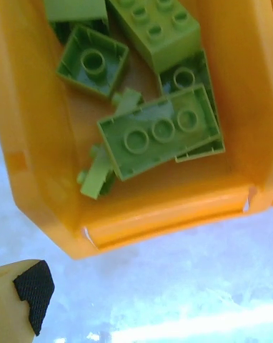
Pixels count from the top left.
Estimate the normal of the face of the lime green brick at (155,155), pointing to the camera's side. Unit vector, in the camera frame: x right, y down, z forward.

[0.04, -0.02, -1.00]

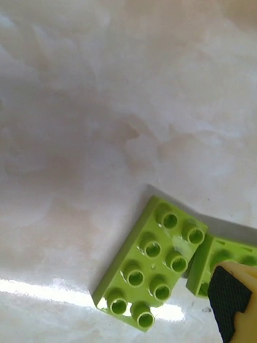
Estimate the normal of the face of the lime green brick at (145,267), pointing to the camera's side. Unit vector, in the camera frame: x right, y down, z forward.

[0.29, 0.06, -0.96]

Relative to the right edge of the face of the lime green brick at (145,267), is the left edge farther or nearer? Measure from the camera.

Nearer

